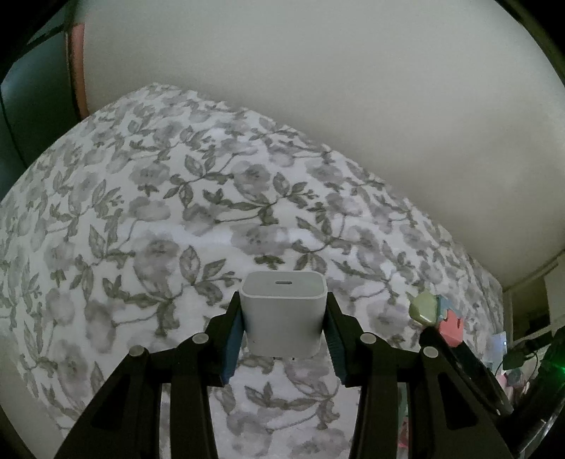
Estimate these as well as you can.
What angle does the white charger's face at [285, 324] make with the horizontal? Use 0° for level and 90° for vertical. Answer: 59 deg
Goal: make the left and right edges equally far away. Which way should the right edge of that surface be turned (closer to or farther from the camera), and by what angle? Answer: turn it 3 deg farther from the camera
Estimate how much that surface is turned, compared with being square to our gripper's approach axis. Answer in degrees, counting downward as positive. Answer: 12
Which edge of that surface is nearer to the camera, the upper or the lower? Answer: upper
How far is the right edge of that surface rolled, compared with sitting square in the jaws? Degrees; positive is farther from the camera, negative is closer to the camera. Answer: -3
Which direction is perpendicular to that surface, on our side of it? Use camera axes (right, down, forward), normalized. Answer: x=-0.04, y=0.41, z=-0.91
